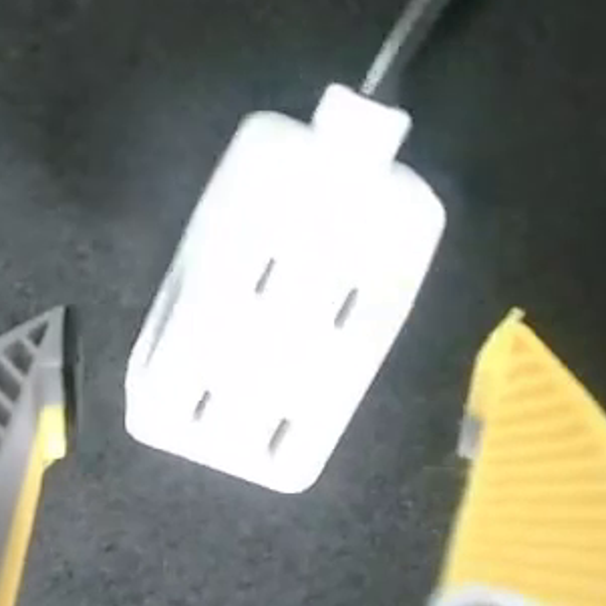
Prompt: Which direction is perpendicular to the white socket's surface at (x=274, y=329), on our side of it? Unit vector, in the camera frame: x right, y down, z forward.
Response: [0.10, 0.36, -0.93]

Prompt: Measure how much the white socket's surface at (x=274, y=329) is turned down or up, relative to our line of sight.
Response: 23° down

